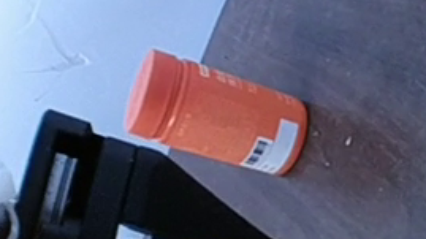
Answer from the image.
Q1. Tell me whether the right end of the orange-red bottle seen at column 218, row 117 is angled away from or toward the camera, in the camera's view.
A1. away from the camera

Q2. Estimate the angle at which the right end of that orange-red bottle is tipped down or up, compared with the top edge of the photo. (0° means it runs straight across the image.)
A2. down by 18 degrees

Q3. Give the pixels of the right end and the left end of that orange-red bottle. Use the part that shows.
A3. column 303, row 145 and column 133, row 89

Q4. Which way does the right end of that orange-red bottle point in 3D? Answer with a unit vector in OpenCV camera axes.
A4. (0.91, 0.29, 0.28)

